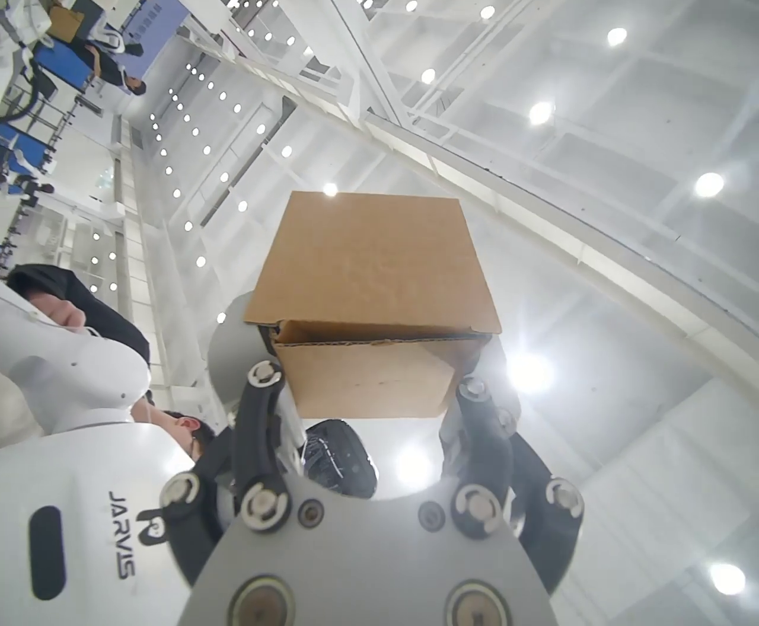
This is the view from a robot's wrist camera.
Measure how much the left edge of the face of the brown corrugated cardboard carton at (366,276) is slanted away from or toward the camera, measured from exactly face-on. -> 2° toward.
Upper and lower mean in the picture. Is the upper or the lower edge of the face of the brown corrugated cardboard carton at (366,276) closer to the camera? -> Lower.
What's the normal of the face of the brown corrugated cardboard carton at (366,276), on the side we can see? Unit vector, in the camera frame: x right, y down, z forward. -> (0.06, -0.59, -0.80)
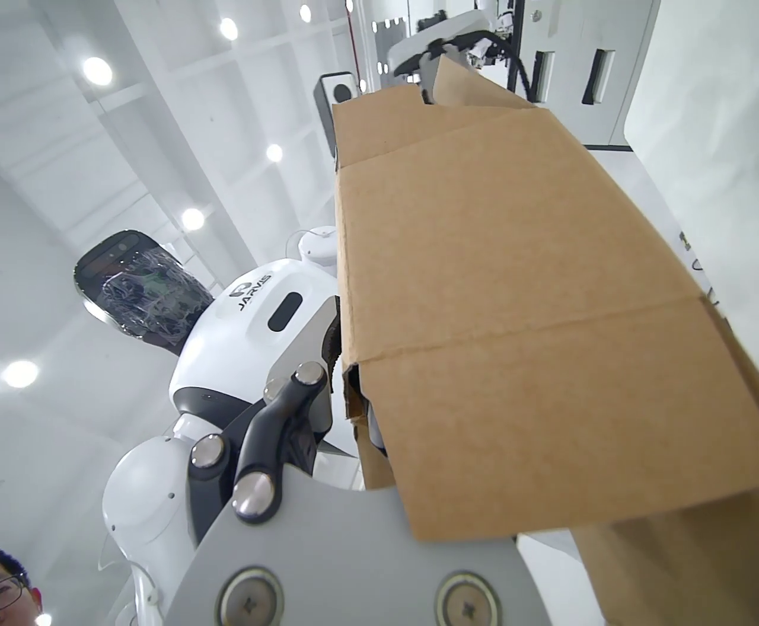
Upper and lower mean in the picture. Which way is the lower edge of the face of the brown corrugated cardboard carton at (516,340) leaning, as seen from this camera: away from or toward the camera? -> Toward.
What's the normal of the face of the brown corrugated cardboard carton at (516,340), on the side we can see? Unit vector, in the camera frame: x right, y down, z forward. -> (-0.22, -0.41, -0.88)
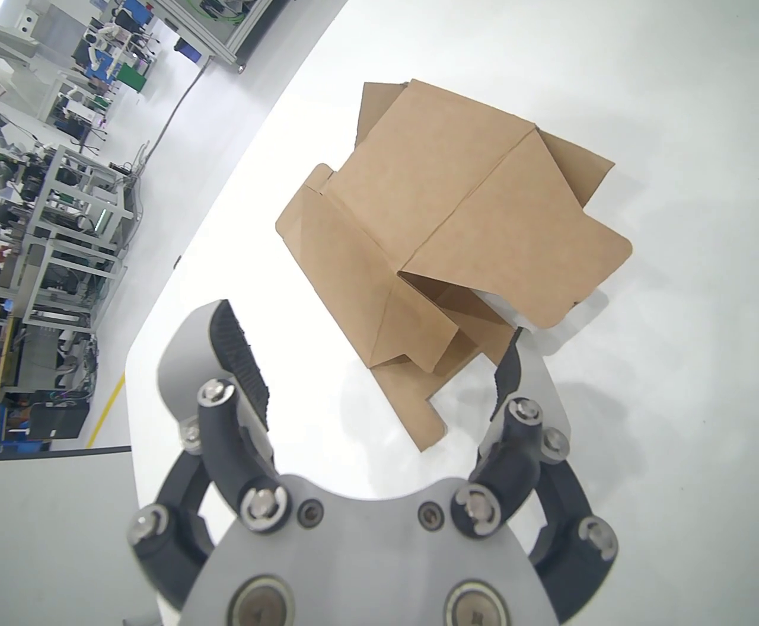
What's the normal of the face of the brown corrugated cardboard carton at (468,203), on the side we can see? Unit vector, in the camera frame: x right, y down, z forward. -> (-0.51, -0.21, -0.84)
